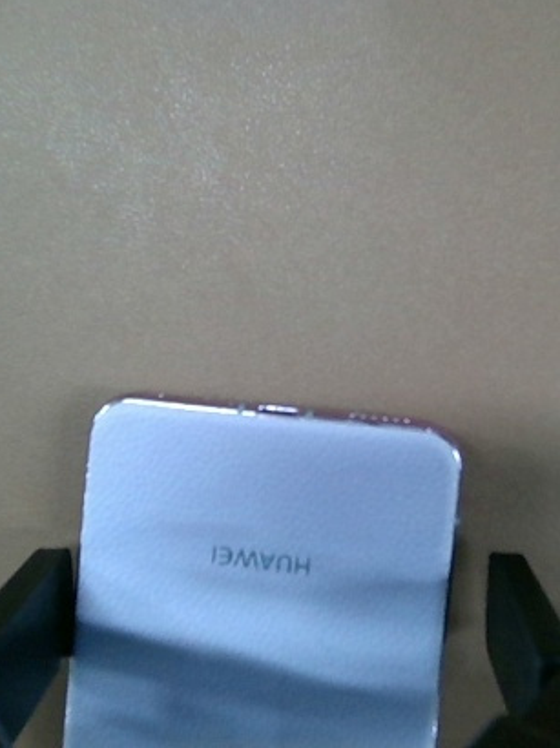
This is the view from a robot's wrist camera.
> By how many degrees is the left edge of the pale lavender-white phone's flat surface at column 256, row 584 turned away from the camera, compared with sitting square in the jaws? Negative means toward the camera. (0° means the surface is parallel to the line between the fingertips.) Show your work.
Normal (right, down, forward): (-0.07, 0.05, -1.00)
Line between the fingertips: (1.00, -0.01, -0.07)
Result: 0
